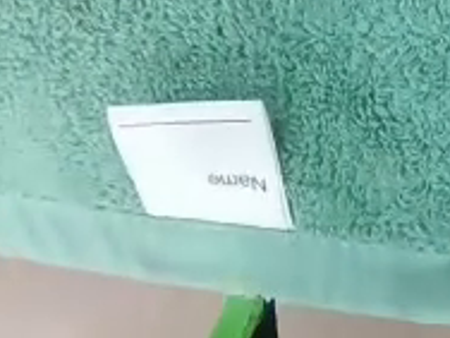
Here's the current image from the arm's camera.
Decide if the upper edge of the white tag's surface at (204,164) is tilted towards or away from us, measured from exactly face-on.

towards

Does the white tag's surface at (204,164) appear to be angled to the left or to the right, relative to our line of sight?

left

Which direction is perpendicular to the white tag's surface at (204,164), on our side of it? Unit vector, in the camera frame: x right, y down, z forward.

(-0.35, 0.45, -0.82)

